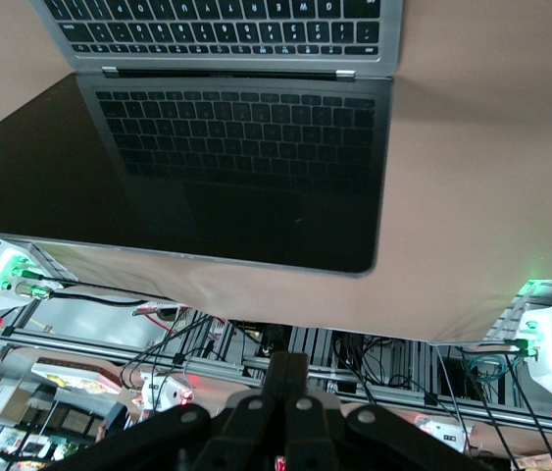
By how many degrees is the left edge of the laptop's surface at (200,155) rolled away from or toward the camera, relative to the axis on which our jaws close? 2 degrees away from the camera
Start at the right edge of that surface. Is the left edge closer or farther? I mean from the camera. farther
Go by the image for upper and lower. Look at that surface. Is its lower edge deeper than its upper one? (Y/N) N
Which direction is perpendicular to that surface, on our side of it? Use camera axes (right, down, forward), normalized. x=-0.12, y=-0.69, z=-0.71
